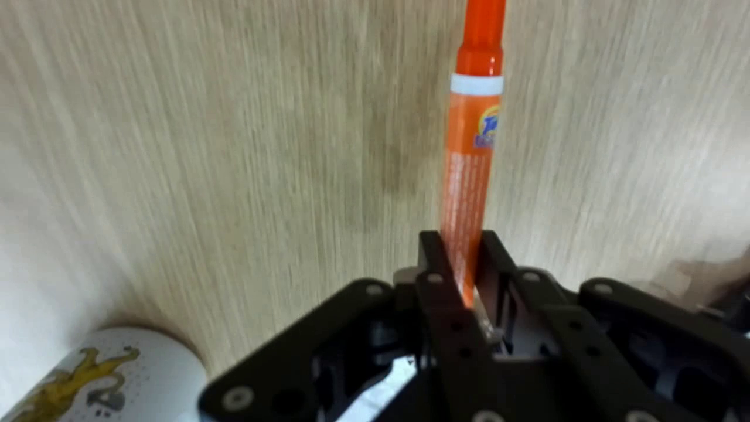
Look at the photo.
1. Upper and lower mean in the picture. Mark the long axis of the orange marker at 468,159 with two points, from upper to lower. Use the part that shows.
483,0 and 455,305
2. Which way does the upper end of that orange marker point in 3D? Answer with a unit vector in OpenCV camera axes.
(0.00, -0.91, -0.41)
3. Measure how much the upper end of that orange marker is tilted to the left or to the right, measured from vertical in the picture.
5° right
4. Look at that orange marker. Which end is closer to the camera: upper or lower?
Upper
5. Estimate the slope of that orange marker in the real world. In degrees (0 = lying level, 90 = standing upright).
7°
